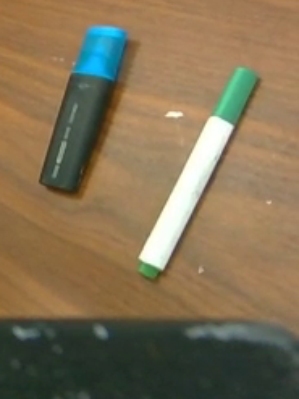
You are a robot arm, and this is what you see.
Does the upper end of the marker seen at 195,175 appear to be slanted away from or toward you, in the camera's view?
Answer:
Away.
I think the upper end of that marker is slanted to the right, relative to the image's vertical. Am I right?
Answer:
Yes.
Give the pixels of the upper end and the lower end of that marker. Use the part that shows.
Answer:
249,69 and 143,275
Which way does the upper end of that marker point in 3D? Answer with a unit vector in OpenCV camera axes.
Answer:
x=0.43, y=-0.90, z=0.09
